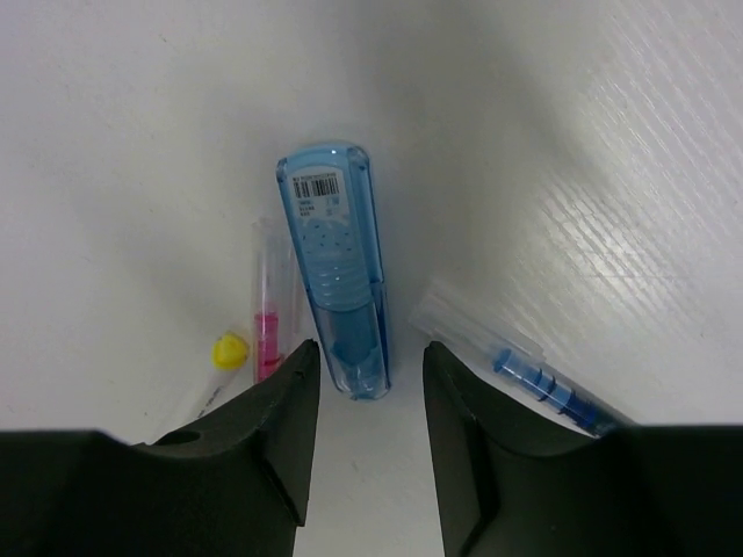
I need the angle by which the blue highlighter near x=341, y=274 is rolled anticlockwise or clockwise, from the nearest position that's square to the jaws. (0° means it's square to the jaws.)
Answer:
11 degrees anticlockwise
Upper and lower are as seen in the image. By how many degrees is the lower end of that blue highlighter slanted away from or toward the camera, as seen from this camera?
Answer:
21 degrees away
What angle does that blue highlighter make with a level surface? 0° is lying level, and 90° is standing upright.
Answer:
3 degrees
